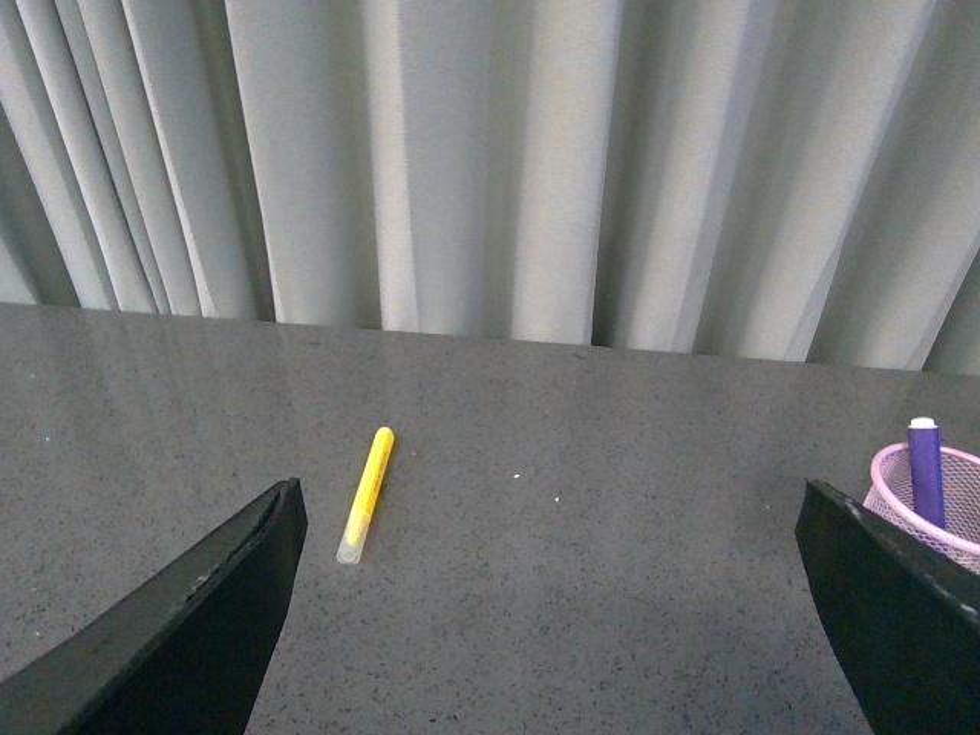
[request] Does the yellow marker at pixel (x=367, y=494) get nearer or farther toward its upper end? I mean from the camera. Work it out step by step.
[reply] Ends: upper (x=388, y=427); lower (x=345, y=563)
Axis, lower to upper (right, down, forward): (0.06, -0.54, 0.84)
Result: farther
